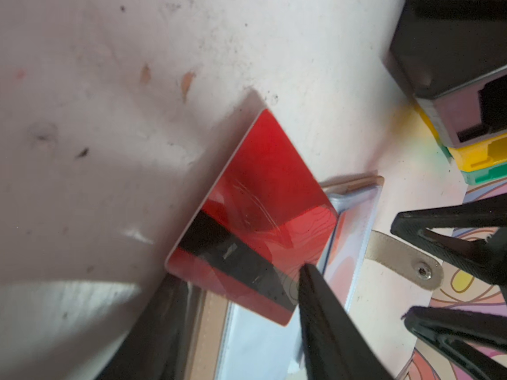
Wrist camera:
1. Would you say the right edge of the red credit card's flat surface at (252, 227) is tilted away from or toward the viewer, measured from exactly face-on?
away
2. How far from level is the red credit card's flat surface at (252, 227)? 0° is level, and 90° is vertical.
6 degrees
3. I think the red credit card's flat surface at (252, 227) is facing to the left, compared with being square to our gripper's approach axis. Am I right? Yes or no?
no
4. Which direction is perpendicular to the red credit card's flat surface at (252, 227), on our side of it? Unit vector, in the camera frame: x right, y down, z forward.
x=0.66, y=0.36, z=-0.65
